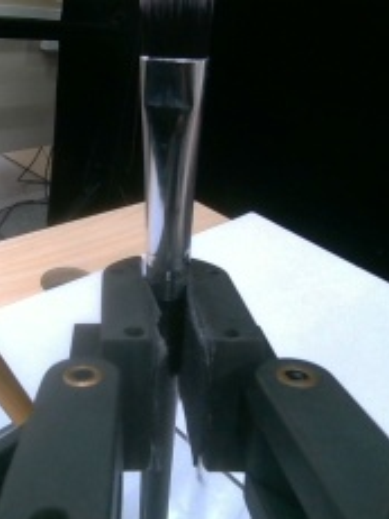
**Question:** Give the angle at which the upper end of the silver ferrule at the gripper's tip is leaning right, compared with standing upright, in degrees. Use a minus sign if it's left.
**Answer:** -14

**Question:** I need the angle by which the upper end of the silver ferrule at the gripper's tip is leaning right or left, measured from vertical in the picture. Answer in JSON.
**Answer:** {"direction": "right", "degrees": 1}

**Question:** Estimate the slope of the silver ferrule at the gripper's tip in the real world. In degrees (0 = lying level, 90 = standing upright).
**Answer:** 76 degrees

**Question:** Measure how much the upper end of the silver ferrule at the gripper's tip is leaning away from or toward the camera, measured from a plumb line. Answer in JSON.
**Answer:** {"direction": "away", "degrees": 1}

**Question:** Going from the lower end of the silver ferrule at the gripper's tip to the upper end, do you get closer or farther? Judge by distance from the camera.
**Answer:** closer

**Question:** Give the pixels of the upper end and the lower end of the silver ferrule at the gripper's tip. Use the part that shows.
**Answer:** (x=172, y=56) and (x=169, y=300)

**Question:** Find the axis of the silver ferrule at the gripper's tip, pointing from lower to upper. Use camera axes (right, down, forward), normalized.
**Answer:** (0.03, -0.87, -0.49)

